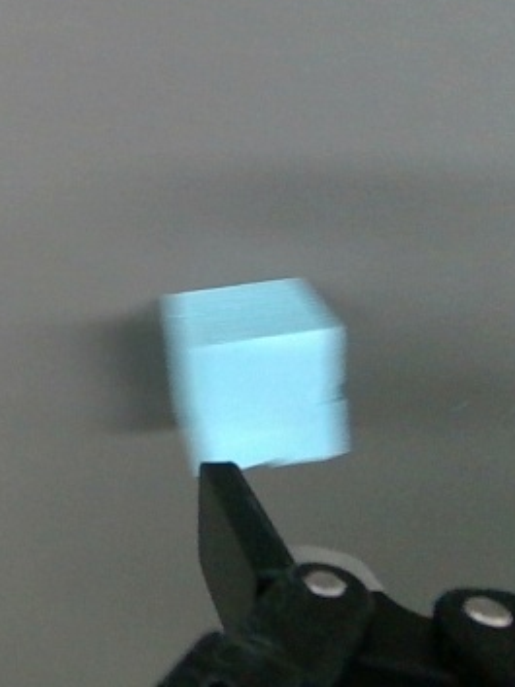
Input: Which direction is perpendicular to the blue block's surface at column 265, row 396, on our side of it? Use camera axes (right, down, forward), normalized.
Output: (0.19, 0.38, -0.91)
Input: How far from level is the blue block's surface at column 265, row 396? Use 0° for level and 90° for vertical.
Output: 4 degrees
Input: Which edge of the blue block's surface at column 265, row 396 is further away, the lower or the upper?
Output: lower
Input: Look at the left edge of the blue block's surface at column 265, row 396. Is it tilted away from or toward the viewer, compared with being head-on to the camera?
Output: toward
